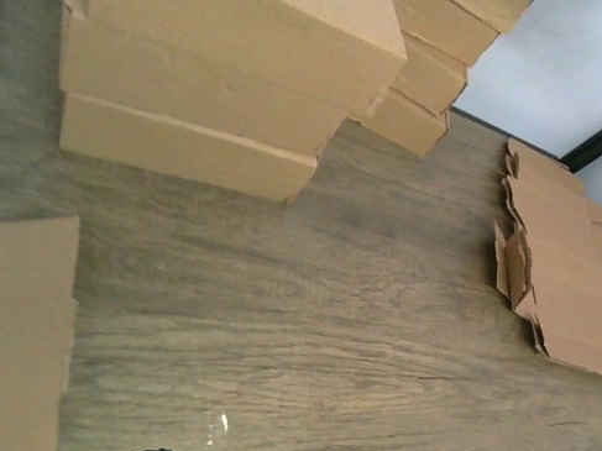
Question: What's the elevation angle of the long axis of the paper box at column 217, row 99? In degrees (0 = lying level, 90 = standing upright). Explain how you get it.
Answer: Ends: right column 341, row 137; left column 61, row 50
Axis, left to right (right, down, forward): [0.89, 0.15, 0.43]
Up: [0.44, -0.49, -0.75]
Result: 0 degrees

